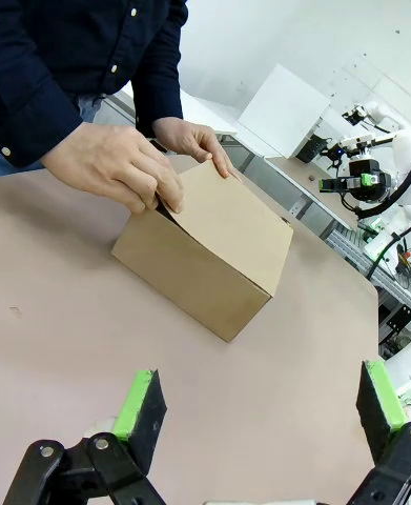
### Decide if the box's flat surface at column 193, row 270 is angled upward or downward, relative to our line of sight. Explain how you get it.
Normal (right, down, forward): [-0.31, 0.38, -0.87]
Result: Downward

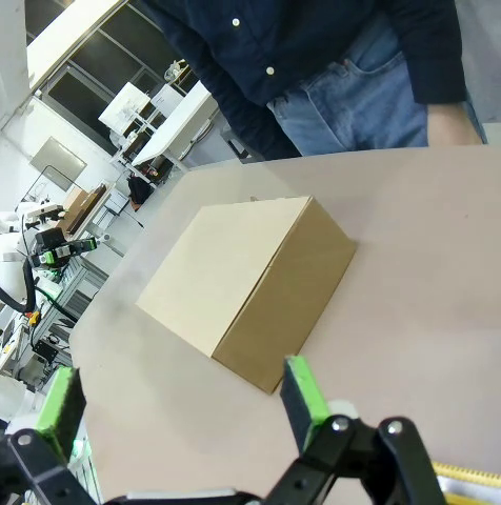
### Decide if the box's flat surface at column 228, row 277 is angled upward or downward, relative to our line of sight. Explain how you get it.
Normal (right, down, forward): [-0.65, -0.58, -0.49]
Result: Upward

